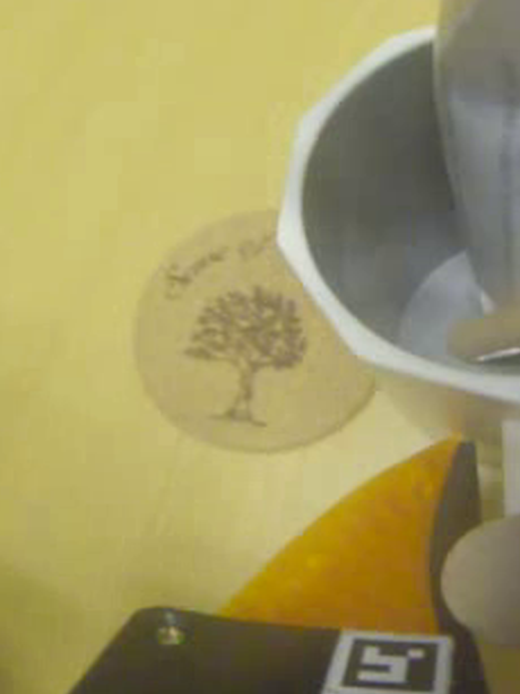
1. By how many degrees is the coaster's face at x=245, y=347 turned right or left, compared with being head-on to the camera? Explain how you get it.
Normal (right, down, forward): (-0.36, -0.24, -0.90)
Result: 23 deg left.
